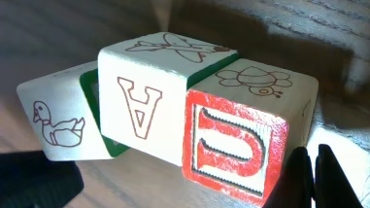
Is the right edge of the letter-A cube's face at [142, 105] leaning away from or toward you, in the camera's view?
toward me

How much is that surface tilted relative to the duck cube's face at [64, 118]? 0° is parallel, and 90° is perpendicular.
3°

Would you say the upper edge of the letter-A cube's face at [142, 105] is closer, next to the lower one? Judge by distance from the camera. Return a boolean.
true

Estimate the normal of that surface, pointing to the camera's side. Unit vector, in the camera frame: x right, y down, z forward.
[-0.57, 0.34, -0.74]

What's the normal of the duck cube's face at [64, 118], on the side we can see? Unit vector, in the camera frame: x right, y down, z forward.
[-0.54, 0.39, -0.75]

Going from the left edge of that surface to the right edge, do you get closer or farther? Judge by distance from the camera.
closer

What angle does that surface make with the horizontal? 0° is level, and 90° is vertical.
3°

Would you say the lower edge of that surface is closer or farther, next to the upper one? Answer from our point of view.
farther

